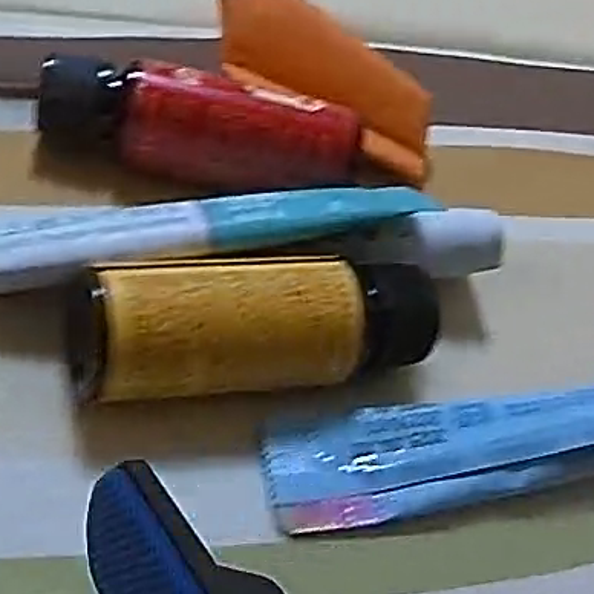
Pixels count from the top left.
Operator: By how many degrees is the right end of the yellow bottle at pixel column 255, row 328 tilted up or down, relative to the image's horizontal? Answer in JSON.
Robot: {"direction": "up", "degrees": 5}
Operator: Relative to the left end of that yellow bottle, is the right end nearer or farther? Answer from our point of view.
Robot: farther
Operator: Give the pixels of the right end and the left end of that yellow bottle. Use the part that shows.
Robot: column 442, row 309 and column 64, row 343
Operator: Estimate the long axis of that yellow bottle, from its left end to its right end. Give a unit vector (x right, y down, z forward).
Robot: [0.88, -0.06, 0.47]
